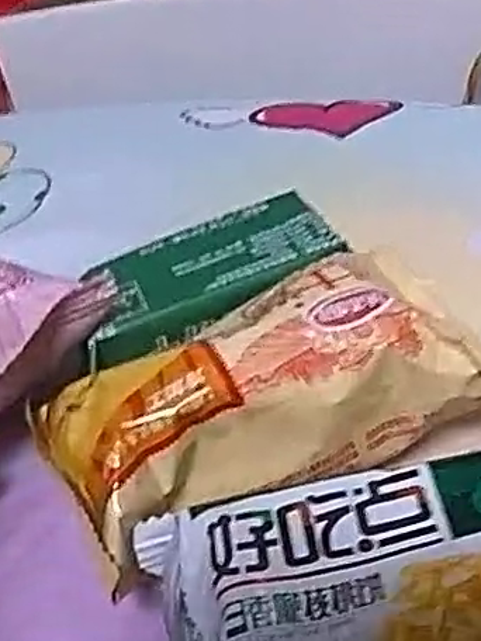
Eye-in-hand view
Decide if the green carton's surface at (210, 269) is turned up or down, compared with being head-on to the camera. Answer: Up
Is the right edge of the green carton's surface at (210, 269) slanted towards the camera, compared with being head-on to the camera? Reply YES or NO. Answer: YES
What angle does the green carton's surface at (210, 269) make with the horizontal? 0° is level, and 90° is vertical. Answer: 6°
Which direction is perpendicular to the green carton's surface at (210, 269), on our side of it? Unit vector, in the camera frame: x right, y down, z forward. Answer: [-0.24, -0.82, -0.52]
